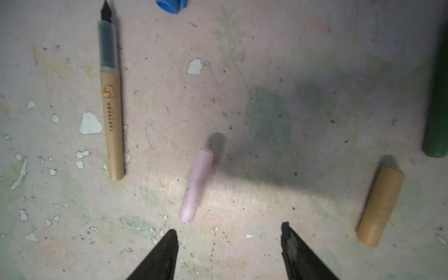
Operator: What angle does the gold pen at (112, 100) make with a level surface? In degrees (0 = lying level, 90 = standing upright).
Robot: 0°
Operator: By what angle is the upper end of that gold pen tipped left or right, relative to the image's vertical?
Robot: 4° left
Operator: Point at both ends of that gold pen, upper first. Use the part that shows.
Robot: (104, 0) and (117, 181)
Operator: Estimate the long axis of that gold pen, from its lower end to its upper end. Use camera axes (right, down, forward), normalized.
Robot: (0.08, -0.98, -0.19)
